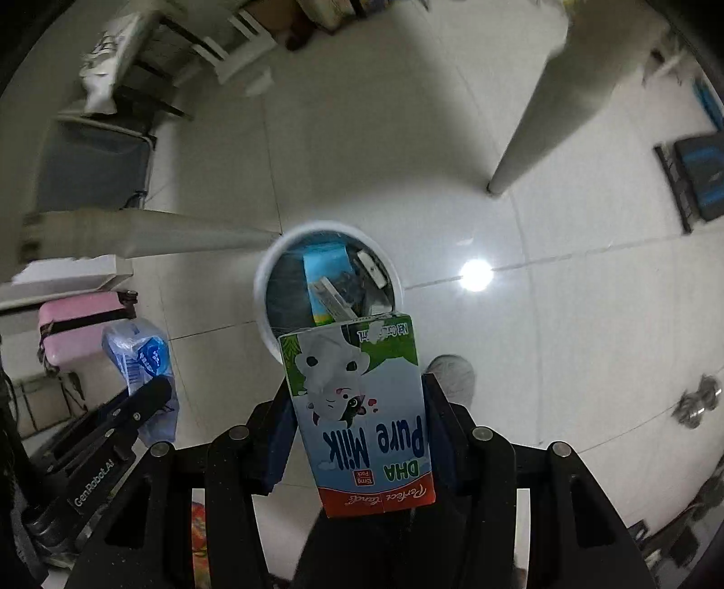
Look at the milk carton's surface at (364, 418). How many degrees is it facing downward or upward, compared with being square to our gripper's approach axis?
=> 19 deg up
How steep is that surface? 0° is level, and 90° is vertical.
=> 17 deg
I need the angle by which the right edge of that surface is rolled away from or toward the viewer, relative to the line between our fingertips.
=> 2 deg toward
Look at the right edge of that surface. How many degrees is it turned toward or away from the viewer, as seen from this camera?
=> 0 deg
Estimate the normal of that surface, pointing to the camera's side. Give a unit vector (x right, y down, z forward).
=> x=-0.02, y=-0.13, z=-0.99
